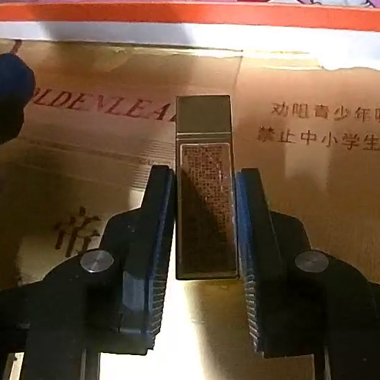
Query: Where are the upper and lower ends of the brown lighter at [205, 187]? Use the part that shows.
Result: [202, 95] and [208, 279]
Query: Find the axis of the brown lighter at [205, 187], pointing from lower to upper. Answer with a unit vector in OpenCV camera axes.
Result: x=-0.01, y=-0.92, z=0.40
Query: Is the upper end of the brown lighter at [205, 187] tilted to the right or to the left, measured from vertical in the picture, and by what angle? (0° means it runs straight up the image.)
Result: 2 degrees left
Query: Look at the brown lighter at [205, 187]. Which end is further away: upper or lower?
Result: upper
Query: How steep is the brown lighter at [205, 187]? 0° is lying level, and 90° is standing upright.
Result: 0 degrees
